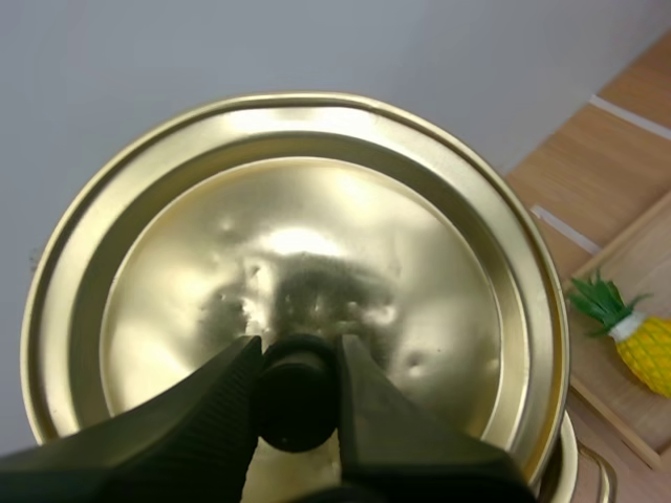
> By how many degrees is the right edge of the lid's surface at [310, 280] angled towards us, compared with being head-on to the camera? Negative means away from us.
4
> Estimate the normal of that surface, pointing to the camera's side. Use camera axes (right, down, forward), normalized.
(-0.02, 0.04, -1.00)
